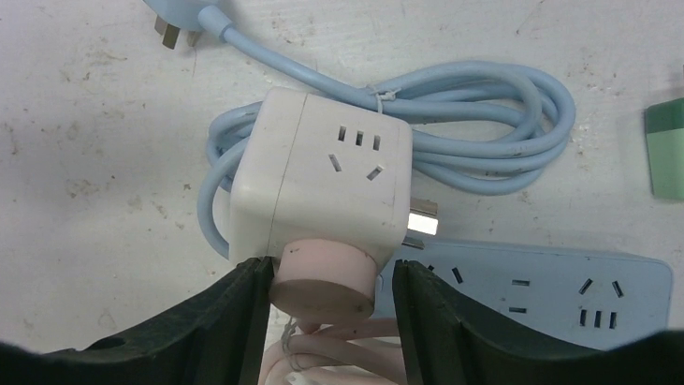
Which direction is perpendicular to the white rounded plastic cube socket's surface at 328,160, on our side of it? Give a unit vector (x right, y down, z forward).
x=0.20, y=-0.57, z=-0.80
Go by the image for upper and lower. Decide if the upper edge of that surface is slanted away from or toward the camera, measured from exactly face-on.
Away from the camera.
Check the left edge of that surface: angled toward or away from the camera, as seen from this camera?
Toward the camera.
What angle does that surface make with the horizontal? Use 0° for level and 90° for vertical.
41 deg.
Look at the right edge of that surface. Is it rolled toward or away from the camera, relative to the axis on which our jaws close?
Away from the camera.
